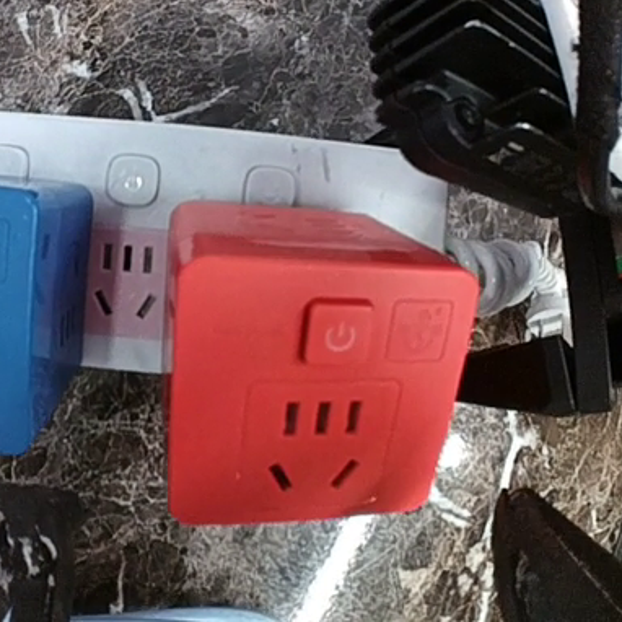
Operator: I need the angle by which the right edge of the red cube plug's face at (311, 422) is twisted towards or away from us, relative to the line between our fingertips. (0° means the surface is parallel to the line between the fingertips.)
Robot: away from us by 10 deg
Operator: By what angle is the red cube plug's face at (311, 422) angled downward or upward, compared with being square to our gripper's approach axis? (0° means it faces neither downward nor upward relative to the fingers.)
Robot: upward by 13 deg
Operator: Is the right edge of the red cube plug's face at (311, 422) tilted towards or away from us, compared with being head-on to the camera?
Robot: away from us
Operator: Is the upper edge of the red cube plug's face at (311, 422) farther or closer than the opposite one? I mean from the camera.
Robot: closer
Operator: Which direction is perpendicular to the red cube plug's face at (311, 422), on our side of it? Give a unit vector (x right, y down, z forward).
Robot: (0.21, 0.32, -0.93)
